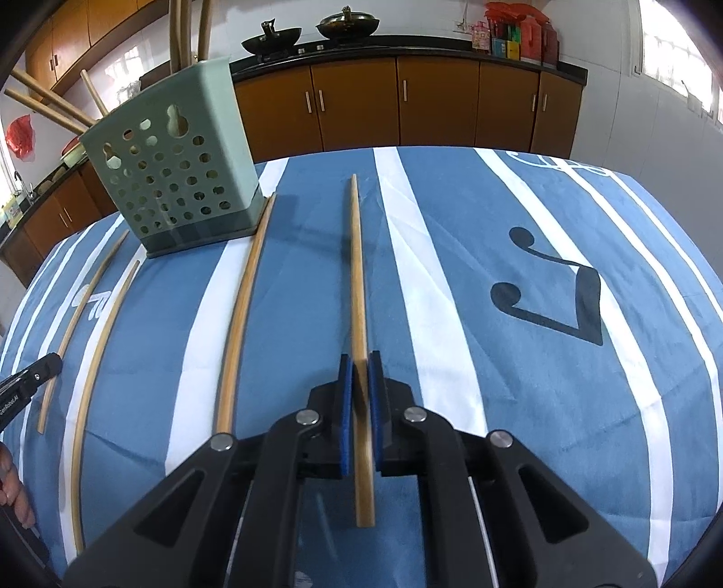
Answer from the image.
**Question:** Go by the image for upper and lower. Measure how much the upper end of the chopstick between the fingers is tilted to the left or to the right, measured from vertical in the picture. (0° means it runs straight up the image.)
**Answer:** Left by 2 degrees

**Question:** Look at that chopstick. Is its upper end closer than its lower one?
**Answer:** Nope

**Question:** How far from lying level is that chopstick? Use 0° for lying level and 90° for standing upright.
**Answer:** 0 degrees

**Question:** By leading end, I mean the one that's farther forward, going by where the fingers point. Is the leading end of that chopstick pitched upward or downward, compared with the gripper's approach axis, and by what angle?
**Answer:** Up by 35 degrees

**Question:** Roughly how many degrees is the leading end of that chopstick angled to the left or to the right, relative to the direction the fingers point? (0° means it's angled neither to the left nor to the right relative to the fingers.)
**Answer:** Left by 2 degrees

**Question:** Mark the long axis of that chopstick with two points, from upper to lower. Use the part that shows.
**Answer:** [353, 174] and [366, 527]

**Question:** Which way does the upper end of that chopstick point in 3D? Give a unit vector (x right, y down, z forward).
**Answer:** x=-0.04, y=-0.76, z=0.65

